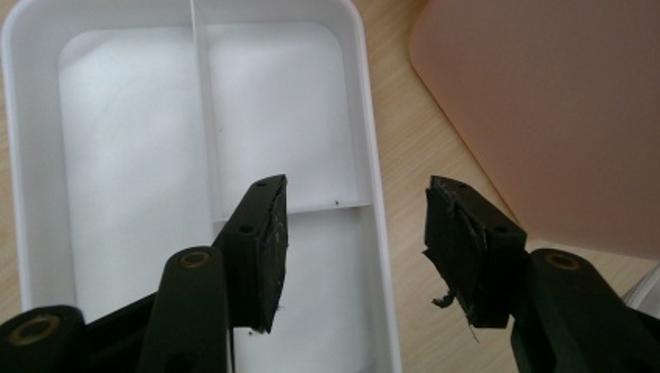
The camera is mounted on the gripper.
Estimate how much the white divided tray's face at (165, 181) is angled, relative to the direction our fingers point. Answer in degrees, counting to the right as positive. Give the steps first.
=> Normal (right, down, forward): [0.12, -0.04, -0.99]
Fingers: [0.00, -0.30, 0.95]
Result: 7
